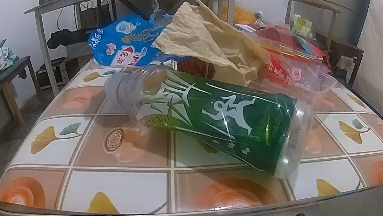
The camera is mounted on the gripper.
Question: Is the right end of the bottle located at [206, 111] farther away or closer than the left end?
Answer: Closer.

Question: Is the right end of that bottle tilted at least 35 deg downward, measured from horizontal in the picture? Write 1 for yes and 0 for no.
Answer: 0

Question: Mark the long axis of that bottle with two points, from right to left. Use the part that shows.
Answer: [304, 148] and [106, 82]

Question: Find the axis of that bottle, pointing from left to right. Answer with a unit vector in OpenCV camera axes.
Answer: x=0.82, y=0.28, z=-0.50

